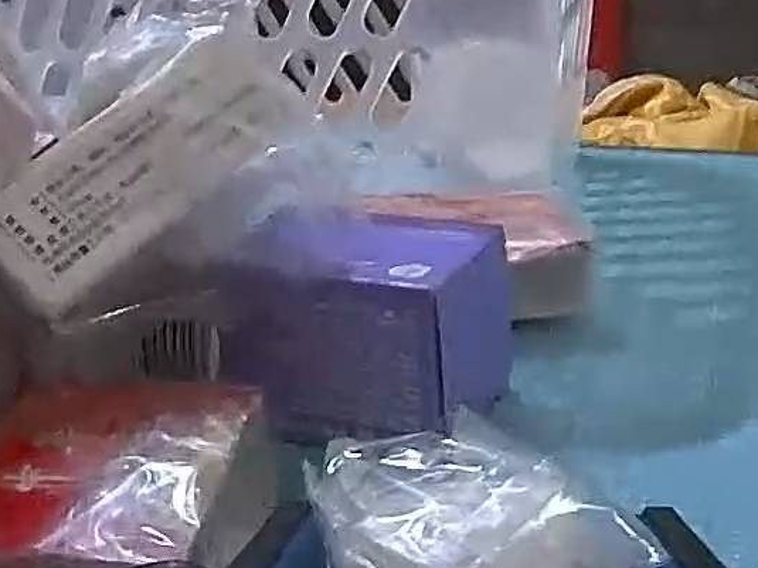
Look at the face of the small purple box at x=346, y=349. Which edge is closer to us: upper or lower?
The upper edge

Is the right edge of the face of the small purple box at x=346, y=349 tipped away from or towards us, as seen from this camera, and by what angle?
Towards us by 25°

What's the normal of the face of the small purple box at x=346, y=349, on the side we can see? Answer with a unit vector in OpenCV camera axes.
x=-0.36, y=0.33, z=-0.87

